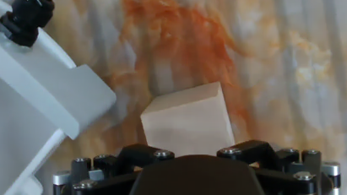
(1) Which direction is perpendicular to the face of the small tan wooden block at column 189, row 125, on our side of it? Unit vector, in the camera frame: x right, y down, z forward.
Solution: x=-0.13, y=0.24, z=-0.96
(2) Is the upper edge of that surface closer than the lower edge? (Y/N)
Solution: Y
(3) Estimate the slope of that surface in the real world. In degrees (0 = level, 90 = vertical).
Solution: 1°
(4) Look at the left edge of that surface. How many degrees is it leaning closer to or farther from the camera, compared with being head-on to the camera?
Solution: Farther by 5°
